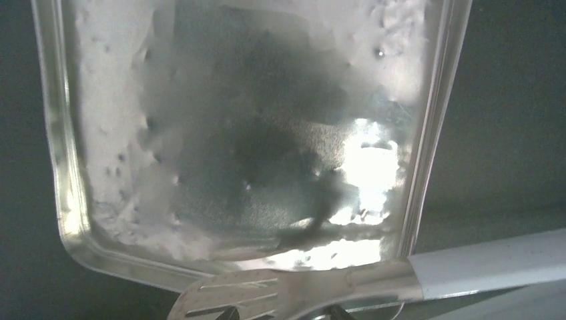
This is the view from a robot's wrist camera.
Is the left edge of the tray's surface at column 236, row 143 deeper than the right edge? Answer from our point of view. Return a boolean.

True

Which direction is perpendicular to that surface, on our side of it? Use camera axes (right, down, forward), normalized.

[-0.18, 0.18, -0.97]

